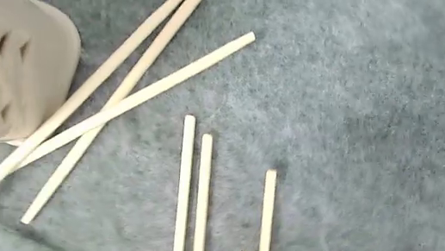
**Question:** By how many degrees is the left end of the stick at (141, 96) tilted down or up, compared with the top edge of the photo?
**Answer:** down by 28 deg

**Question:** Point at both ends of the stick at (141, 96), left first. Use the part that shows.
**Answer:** (16, 164) and (254, 36)

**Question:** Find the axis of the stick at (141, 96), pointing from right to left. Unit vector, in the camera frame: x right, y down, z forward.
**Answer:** [-0.88, 0.48, -0.02]

